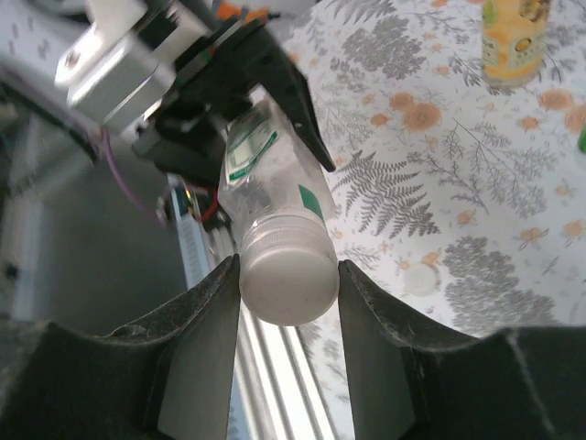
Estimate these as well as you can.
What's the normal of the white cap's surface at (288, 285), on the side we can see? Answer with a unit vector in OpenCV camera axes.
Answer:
(0.07, 0.52, -0.85)
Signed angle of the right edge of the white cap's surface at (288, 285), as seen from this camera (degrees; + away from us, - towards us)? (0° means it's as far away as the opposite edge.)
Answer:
4
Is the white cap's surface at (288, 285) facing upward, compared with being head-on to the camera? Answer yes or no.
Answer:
No
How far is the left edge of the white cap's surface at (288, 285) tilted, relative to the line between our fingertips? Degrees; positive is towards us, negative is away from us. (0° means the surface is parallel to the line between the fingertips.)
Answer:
4
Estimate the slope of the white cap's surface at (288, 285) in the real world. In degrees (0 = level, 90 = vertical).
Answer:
64 degrees
